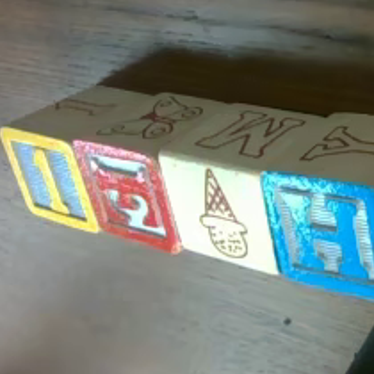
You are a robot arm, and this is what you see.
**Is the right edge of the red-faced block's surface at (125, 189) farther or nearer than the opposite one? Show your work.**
Normal (right, down, forward): x=-0.67, y=0.49, z=-0.56
Result: Nearer.

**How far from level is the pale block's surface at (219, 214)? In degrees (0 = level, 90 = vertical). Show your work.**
Normal (right, down, forward): x=-0.67, y=0.49, z=-0.56
Up: x=-0.67, y=0.49, z=-0.56
Result: 0 degrees.

